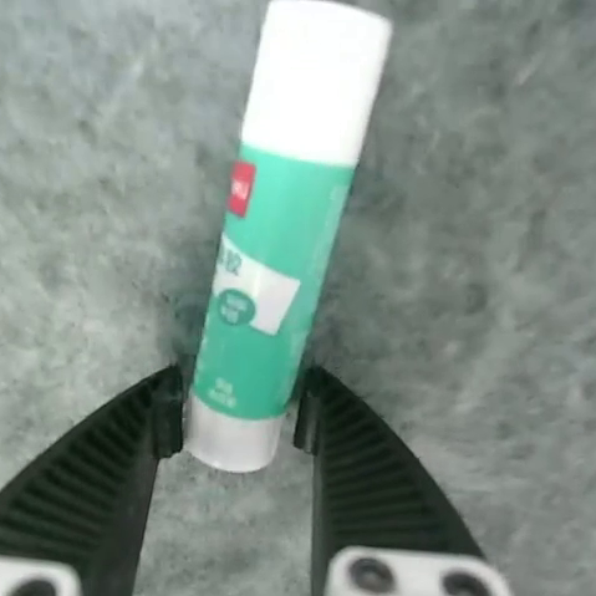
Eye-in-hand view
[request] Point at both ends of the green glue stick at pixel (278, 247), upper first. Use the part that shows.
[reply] (341, 3) and (220, 469)
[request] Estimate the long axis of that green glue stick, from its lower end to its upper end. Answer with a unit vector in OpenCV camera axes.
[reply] x=0.26, y=-0.91, z=-0.31
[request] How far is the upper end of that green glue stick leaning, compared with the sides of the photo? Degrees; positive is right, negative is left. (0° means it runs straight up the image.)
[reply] 15
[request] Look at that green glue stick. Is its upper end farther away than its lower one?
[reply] No.
